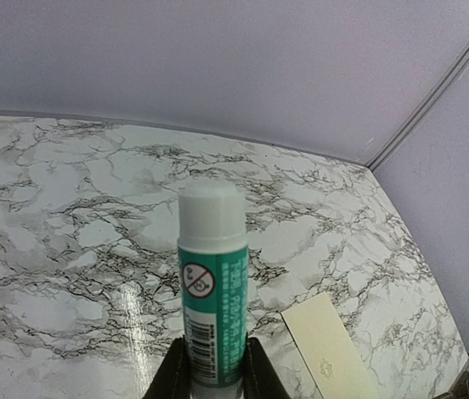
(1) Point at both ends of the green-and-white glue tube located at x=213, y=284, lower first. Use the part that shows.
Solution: x=215, y=387 and x=211, y=181
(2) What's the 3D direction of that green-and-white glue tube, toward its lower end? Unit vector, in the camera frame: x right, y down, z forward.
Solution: (0.00, 0.99, 0.11)
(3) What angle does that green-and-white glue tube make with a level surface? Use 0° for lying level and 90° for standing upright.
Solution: 44°
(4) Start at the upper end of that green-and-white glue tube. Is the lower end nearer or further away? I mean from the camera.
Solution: Further away
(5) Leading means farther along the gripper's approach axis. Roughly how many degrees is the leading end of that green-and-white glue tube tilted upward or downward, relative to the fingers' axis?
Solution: Upward by 73°
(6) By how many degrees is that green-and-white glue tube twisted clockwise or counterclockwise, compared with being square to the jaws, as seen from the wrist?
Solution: 0°
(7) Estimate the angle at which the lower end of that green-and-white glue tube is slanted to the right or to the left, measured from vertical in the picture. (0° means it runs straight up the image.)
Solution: To the right by 1°
